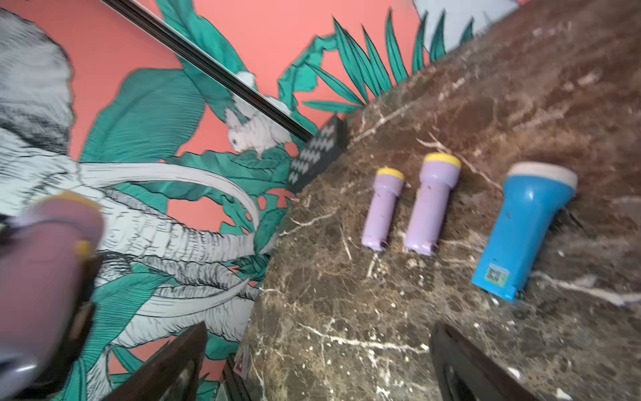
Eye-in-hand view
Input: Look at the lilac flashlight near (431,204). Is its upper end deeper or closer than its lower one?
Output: Deeper.
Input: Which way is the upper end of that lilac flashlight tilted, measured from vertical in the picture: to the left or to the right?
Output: Right.
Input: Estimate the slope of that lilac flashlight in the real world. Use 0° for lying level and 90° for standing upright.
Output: 5 degrees.
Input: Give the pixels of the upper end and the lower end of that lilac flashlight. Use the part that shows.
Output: (444,153) and (418,253)
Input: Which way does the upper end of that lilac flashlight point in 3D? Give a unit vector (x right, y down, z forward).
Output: (0.32, -0.94, 0.12)
